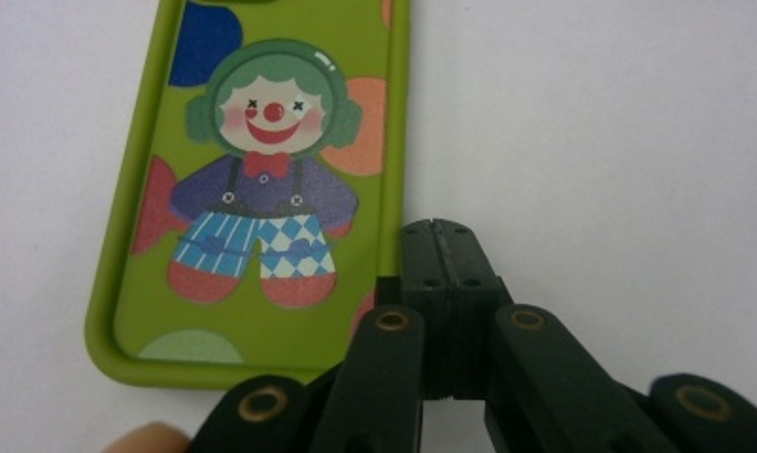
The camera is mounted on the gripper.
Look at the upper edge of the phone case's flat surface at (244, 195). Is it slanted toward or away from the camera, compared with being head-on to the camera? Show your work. Normal (right, down, forward): [-0.05, -0.22, -0.97]
Result: away
